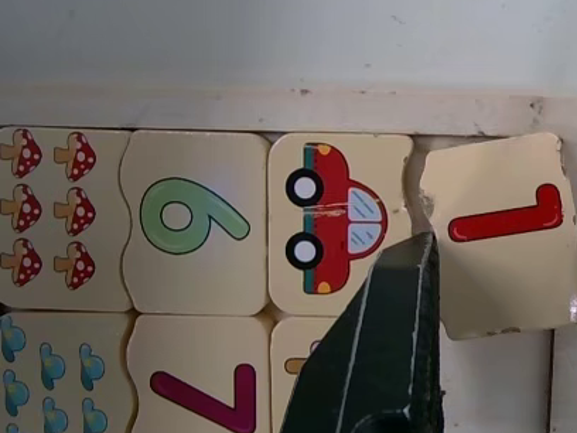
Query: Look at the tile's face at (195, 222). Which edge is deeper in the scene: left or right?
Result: Left
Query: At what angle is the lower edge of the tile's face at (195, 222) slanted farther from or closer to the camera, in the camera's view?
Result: Farther by 6°
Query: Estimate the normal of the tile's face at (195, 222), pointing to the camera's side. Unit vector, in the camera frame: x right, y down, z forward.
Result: [-0.26, 0.08, -0.96]
